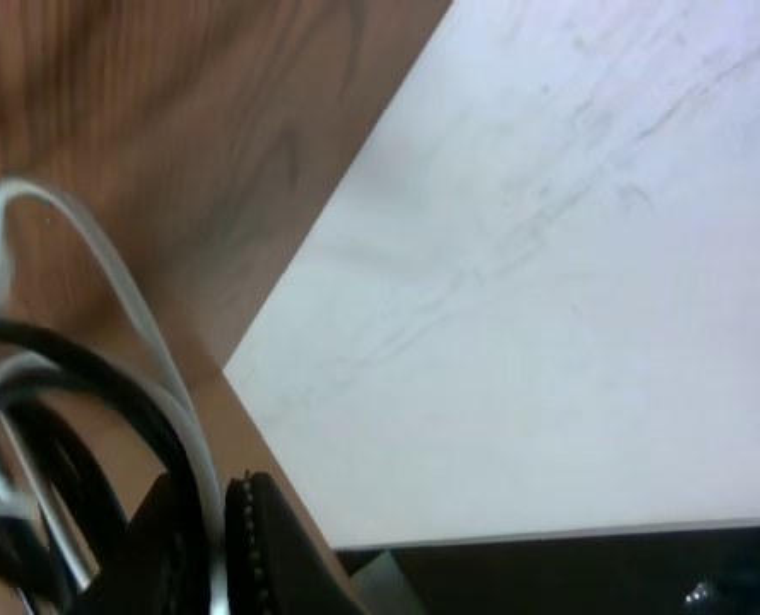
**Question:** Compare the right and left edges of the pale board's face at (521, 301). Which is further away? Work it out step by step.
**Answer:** Normal (right, down, forward): [-0.70, 0.41, -0.58]
Result: left

